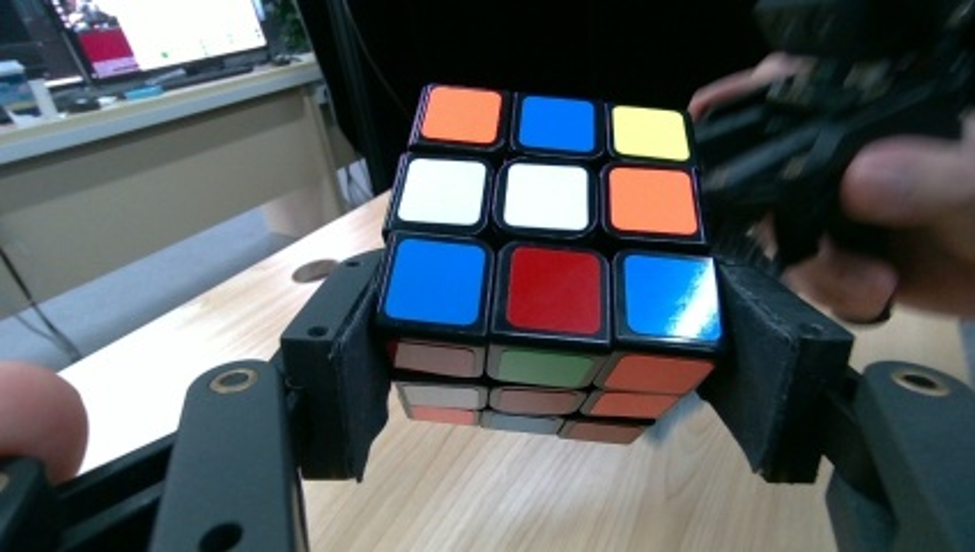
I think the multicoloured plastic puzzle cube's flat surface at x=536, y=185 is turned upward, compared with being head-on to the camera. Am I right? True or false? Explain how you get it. Normal (right, down, forward): x=0.01, y=-0.48, z=-0.88
Result: True
